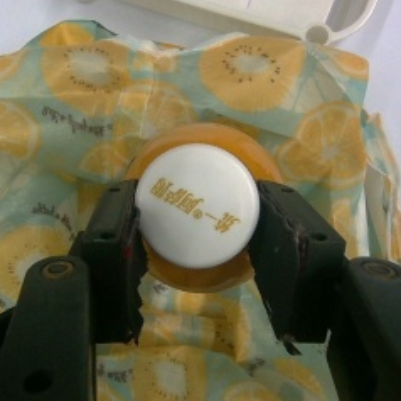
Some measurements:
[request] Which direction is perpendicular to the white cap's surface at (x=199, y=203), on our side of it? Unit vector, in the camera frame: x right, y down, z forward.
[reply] [-0.07, -0.03, -1.00]
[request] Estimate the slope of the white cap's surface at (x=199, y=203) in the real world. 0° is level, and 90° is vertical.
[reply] 2 deg.
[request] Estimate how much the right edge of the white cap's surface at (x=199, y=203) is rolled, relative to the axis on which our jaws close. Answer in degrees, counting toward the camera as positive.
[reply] 10
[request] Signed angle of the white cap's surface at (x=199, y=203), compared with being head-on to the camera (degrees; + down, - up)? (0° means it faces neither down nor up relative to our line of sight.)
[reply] -1
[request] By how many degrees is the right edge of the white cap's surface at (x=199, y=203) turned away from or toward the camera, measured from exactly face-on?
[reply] Toward the camera by 4 deg.
